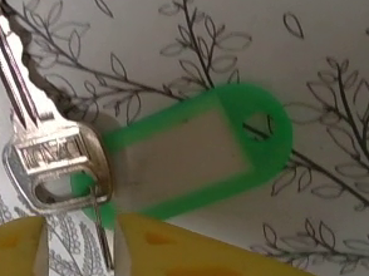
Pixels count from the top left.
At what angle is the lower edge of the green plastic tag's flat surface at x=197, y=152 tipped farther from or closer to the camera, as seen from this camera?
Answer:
farther by 23°
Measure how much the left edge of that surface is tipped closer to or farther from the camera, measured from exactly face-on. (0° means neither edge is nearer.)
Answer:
closer by 1°
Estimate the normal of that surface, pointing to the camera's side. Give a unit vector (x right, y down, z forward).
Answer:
[-0.01, 0.37, -0.93]
